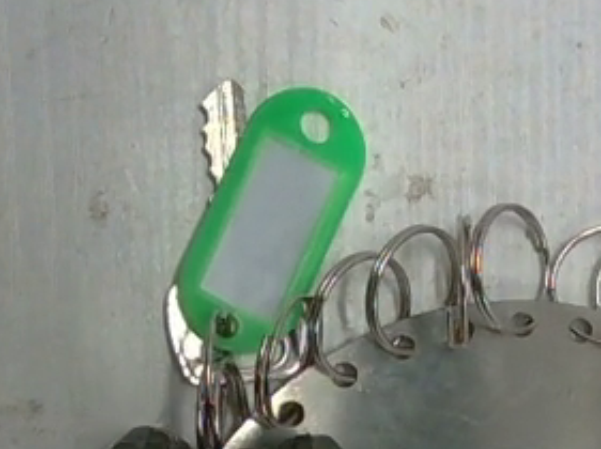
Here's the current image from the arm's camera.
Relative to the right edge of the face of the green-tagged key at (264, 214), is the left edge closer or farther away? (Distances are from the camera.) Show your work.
Normal (right, down, forward): x=0.21, y=-0.13, z=-0.97
Result: Closer
